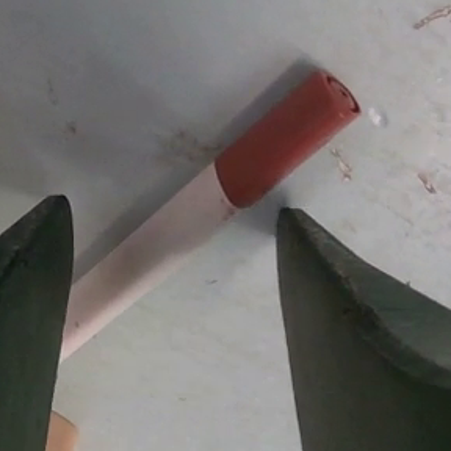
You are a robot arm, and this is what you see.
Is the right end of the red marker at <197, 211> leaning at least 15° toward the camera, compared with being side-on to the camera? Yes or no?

Yes

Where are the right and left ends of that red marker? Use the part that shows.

<345, 86> and <46, 339>

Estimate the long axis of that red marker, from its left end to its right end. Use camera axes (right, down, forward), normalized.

[0.67, -0.54, -0.51]

